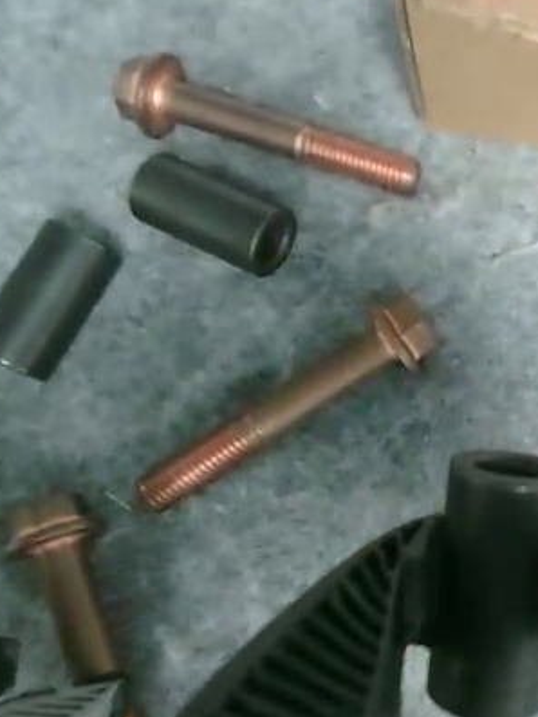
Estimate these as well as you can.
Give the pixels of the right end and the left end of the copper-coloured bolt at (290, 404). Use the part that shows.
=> (425, 316) and (140, 502)
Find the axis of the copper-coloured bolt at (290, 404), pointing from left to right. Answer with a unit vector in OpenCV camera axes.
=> [0.82, -0.56, -0.12]
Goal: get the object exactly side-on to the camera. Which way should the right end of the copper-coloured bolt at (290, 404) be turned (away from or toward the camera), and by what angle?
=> turn it 8 degrees away from the camera
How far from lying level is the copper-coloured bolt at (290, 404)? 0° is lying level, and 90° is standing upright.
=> 3 degrees
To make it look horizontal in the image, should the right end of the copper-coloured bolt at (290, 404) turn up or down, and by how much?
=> turn it 33 degrees down
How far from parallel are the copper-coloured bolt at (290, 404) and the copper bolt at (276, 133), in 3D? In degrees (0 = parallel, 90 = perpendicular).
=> 52 degrees
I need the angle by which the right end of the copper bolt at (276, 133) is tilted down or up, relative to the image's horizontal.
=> 18 degrees down
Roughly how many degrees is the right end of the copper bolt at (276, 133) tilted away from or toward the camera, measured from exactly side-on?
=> 21 degrees toward
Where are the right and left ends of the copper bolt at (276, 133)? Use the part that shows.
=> (418, 179) and (115, 82)
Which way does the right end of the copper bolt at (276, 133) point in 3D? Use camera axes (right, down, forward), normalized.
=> [0.91, 0.29, -0.29]
